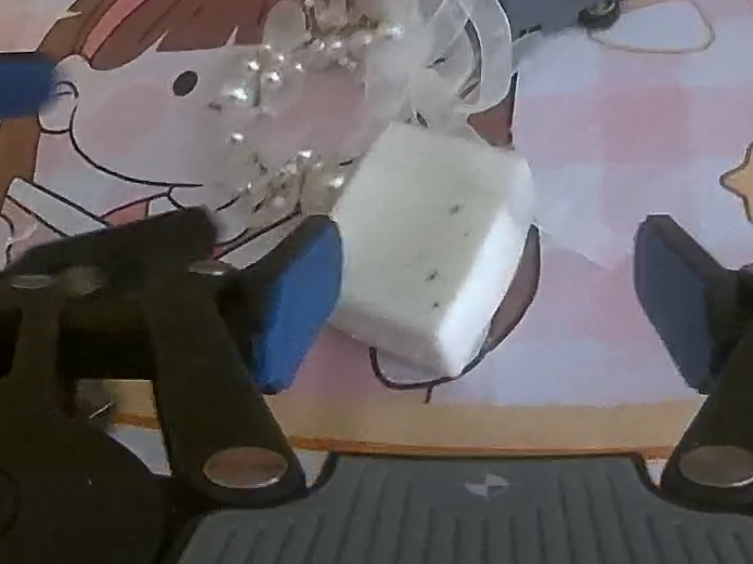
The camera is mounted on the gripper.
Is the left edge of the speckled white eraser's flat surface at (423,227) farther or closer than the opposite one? farther
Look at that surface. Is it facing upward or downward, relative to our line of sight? upward
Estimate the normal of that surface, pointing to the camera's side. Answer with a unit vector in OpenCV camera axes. [-0.24, -0.40, -0.89]
